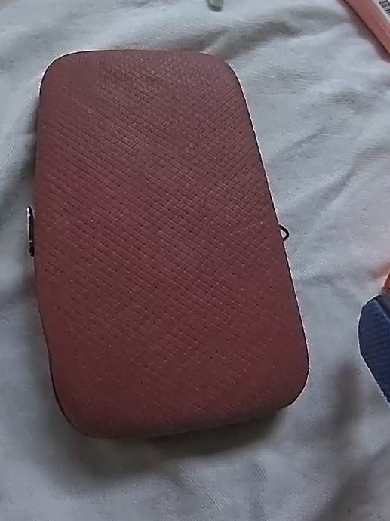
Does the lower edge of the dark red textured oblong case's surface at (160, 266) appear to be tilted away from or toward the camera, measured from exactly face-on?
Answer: toward
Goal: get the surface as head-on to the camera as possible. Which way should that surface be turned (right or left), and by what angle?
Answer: turn it left by 5 deg
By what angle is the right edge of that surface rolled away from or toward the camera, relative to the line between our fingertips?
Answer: away by 5 deg
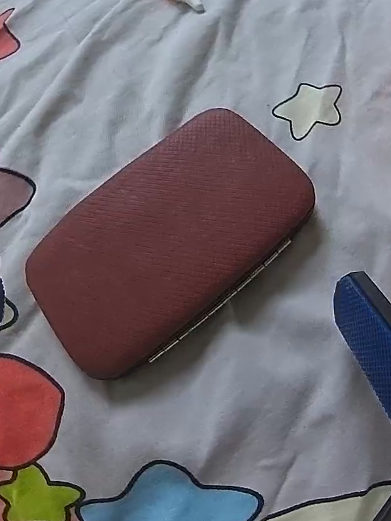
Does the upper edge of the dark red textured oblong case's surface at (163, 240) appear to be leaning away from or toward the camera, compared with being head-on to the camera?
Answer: away
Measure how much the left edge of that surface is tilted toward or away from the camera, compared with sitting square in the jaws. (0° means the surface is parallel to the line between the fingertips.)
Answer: away by 13 deg
